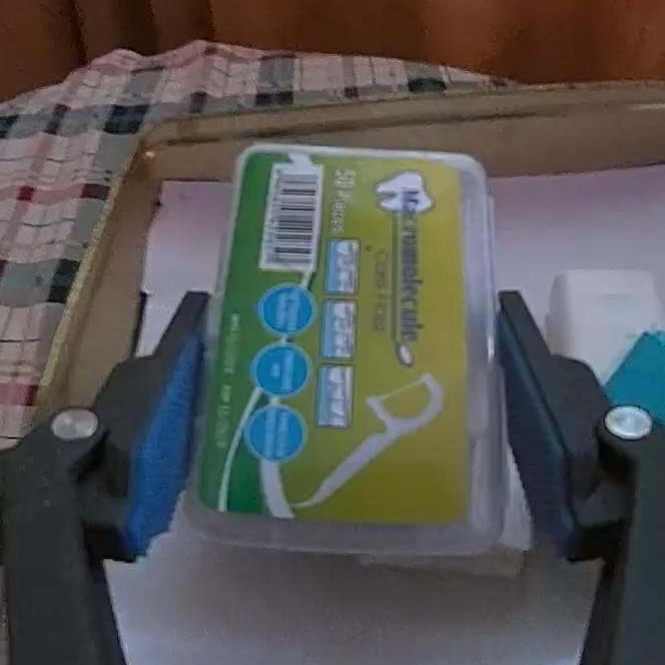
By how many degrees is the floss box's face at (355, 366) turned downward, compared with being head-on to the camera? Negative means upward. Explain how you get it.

Normal (right, down, forward): x=-0.02, y=-0.32, z=-0.95
Result: -16

